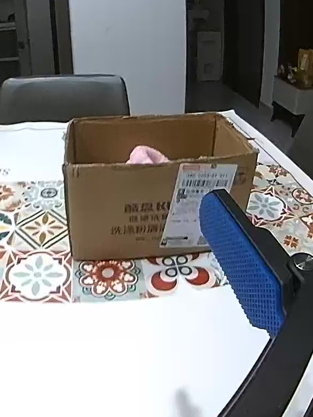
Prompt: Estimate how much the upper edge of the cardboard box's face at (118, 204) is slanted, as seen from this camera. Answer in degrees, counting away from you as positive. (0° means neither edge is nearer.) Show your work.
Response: Normal (right, down, forward): x=0.17, y=0.60, z=-0.78
Result: -36

